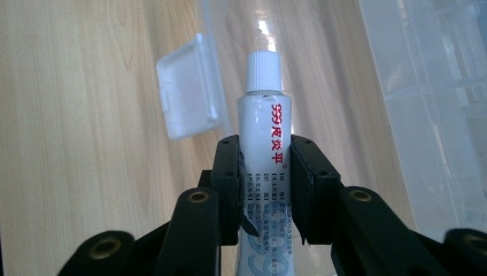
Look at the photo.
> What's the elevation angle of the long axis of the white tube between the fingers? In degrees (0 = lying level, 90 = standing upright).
1°
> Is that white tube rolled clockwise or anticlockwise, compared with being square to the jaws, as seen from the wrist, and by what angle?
anticlockwise by 2°
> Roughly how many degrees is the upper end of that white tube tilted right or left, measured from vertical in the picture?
left by 2°
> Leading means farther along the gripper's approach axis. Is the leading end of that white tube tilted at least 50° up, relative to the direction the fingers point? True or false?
true
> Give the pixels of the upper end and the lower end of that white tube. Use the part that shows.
(263,51) and (271,275)
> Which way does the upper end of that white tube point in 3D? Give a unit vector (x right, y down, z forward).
x=-0.02, y=-0.99, z=0.12
